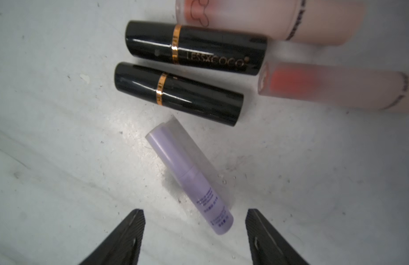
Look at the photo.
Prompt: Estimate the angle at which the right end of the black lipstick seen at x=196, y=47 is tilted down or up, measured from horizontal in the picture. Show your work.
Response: Ends: right x=264, y=56; left x=125, y=39
Result: Down by 7°

